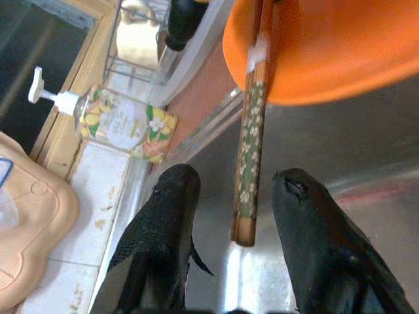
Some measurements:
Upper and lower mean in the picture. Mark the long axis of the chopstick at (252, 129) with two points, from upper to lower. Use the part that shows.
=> (262, 0) and (242, 246)
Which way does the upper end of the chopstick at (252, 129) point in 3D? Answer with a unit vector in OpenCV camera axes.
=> (0.14, -0.91, 0.40)
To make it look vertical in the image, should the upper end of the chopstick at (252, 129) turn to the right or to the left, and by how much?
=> Turn it 5 degrees to the left.
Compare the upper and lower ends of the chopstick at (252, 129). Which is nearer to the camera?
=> The lower end.
